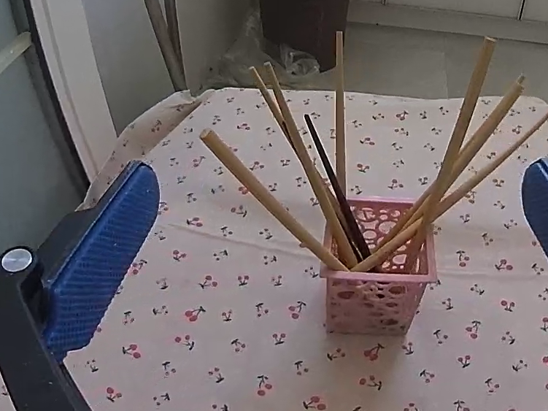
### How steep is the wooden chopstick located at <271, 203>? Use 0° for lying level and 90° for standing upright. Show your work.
Ends: upper <204, 131>; lower <341, 272>
Axis, lower to upper (right, down, forward): [-0.57, -0.60, -0.56]
Up: [-0.06, -0.64, -0.77]
Result: 58 deg.

